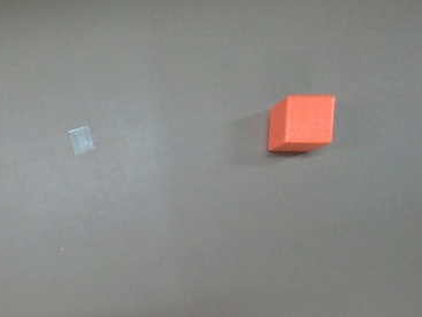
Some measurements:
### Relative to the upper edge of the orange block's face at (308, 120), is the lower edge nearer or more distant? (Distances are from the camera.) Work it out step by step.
Normal (right, down, forward): (0.23, -0.16, -0.96)
Result: nearer

